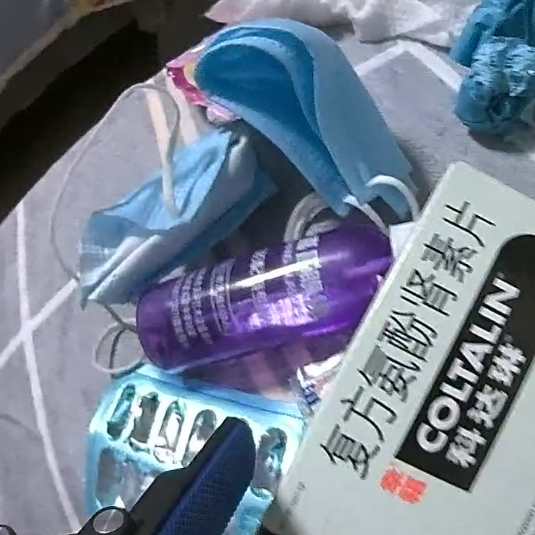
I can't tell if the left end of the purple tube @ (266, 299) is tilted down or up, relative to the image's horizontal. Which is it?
Down

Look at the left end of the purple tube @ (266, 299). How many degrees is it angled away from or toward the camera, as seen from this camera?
24° away

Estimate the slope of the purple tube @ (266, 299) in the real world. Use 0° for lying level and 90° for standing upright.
0°

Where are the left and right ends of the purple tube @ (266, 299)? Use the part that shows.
(139, 340) and (394, 261)

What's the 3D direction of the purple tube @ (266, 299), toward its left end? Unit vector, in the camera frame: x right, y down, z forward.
(-0.89, 0.28, 0.35)

